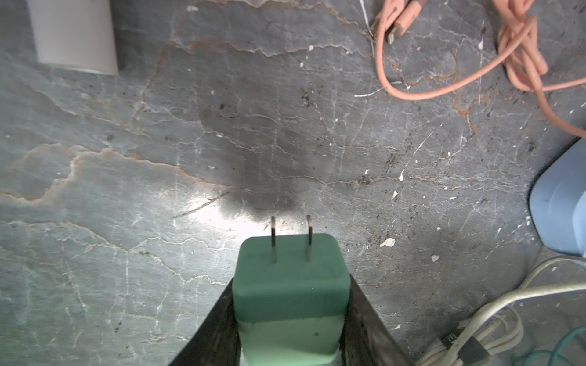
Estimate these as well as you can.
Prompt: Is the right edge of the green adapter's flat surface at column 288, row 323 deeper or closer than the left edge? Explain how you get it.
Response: Normal (right, down, forward): [0.10, 0.43, -0.90]
Result: Deeper.

